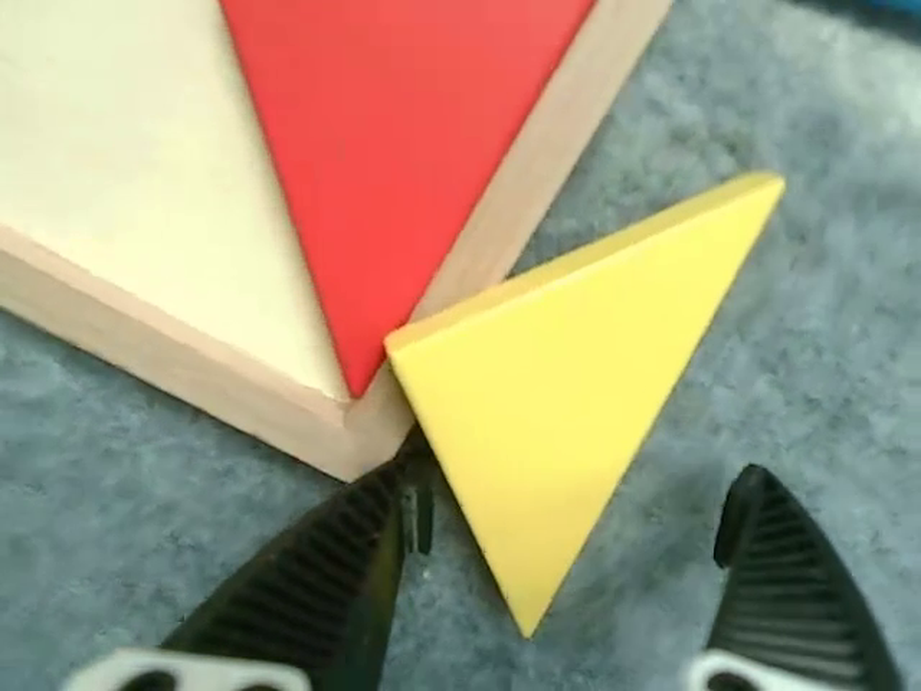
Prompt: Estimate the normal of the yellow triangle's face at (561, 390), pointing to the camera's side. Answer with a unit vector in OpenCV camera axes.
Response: x=0.20, y=0.35, z=-0.92

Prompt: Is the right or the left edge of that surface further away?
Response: Right.

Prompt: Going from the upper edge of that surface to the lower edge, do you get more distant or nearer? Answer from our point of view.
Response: More distant.

